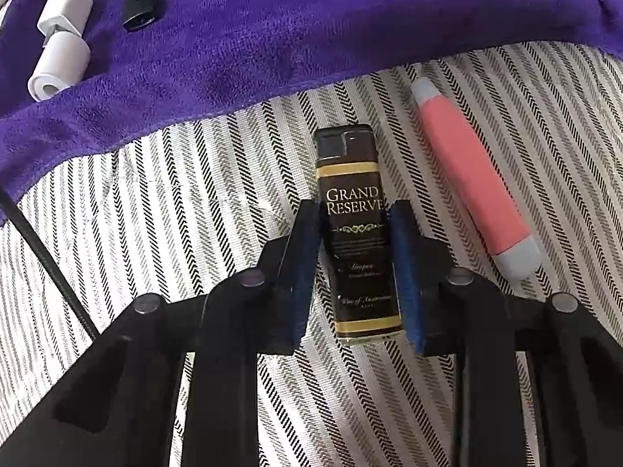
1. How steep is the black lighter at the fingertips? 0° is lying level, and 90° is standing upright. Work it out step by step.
Ends: lower [368, 342]; upper [345, 125]
Axis, upper to lower (right, down, forward): (0.06, 0.99, -0.13)
Up: (-0.13, -0.11, -0.99)
Result: 1 deg.
